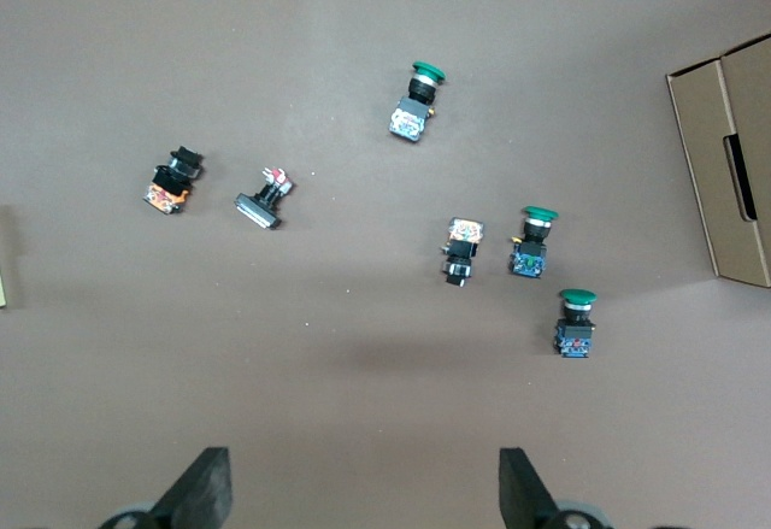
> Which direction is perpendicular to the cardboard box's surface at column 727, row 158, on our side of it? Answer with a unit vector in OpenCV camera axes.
x=-0.93, y=0.35, z=0.07
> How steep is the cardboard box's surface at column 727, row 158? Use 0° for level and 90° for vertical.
89 degrees
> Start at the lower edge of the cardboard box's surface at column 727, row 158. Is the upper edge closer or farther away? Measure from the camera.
closer
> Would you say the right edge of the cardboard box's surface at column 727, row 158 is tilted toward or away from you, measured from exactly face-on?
toward me
